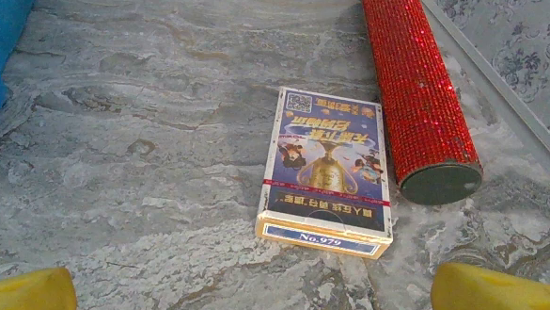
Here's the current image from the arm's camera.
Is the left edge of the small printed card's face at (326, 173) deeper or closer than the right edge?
Closer.
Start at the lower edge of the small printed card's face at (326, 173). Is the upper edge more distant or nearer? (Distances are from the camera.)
More distant.
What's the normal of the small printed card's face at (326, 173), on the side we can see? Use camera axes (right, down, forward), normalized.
[0.12, -0.62, -0.78]
